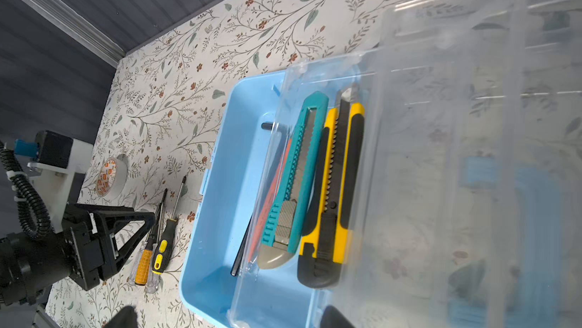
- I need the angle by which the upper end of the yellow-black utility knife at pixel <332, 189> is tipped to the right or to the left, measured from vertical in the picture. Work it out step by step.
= Ends: upper <350, 86>; lower <314, 288>
Result: 10° right.
